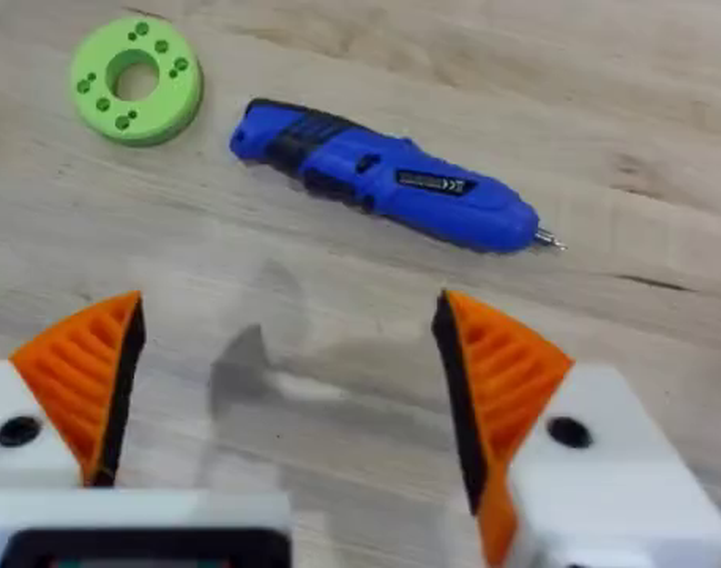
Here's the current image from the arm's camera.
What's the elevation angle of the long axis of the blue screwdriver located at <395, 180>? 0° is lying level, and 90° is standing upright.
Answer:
3°
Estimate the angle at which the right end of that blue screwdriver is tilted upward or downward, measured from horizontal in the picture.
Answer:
down by 21°
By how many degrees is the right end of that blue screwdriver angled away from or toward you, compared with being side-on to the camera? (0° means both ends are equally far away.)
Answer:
0°
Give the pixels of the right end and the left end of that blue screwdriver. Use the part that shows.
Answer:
<564, 246> and <238, 118>
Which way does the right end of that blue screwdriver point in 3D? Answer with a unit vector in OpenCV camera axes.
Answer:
(0.92, 0.39, 0.01)
